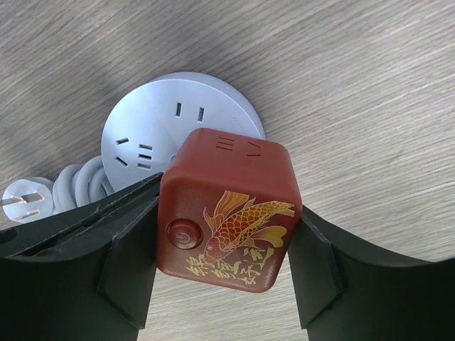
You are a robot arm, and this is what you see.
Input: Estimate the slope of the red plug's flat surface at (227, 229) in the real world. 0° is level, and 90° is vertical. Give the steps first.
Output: Normal (right, down, forward): (-0.07, 0.41, -0.91)
Up: (-0.13, 0.41, -0.90)
Result: 4°
